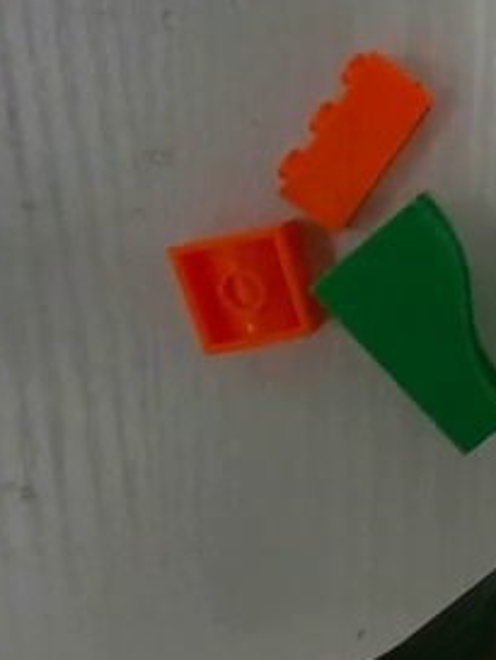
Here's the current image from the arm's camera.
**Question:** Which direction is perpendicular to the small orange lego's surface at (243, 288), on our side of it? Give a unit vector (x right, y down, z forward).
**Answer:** (-0.26, 0.20, -0.95)

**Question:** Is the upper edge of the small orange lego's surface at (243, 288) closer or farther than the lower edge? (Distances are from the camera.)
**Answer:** closer

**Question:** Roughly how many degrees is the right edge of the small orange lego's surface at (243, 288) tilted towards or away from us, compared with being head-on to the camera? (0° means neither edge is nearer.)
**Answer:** towards by 15 degrees

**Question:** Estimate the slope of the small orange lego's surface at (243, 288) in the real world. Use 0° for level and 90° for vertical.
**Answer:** 2 degrees

